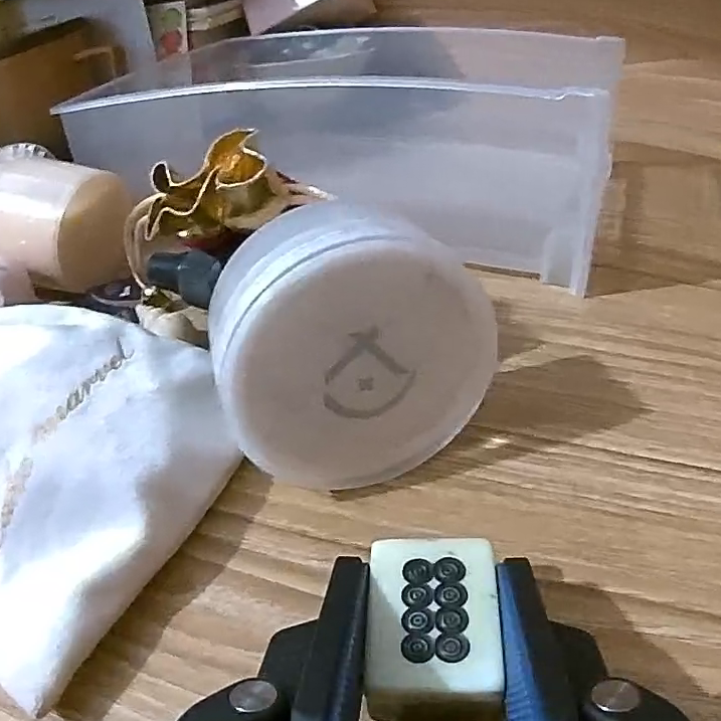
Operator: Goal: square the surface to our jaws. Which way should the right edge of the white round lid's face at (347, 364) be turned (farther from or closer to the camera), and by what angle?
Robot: Turn it closer to the camera by 24°
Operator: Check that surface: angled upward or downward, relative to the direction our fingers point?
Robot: Downward
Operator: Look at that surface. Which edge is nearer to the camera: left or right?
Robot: The left edge
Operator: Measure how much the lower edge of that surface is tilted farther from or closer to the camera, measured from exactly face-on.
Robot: Farther from the camera by 29°
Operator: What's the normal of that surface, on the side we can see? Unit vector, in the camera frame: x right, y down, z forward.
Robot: (0.33, 0.46, -0.83)
